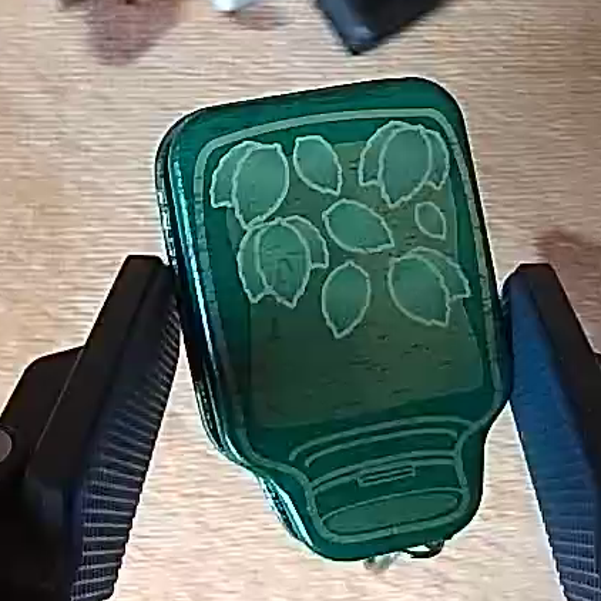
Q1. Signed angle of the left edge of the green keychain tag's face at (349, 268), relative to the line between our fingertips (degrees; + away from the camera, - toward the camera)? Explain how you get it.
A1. Normal (right, down, forward): x=0.10, y=0.09, z=-0.99
Line between the fingertips: x=1.00, y=0.01, z=-0.02
Result: -7

